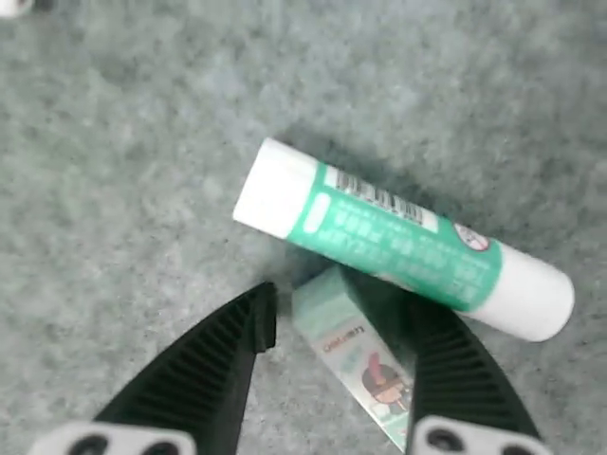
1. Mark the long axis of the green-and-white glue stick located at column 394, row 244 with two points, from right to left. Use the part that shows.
column 567, row 321 and column 246, row 178
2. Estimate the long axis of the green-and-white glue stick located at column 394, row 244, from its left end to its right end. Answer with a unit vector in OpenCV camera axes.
(0.91, 0.39, 0.15)
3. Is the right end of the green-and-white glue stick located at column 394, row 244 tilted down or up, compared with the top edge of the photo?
Down.
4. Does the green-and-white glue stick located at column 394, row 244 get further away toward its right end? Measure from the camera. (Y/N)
Y
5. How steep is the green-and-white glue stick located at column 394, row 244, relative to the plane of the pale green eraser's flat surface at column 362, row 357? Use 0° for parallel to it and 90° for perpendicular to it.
3°.
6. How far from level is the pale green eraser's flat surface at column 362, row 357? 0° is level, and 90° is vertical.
3°.
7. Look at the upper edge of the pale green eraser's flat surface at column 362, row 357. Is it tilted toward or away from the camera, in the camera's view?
Toward.
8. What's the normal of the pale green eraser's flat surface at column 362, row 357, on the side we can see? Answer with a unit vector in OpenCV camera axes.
(-0.04, 0.31, -0.95)
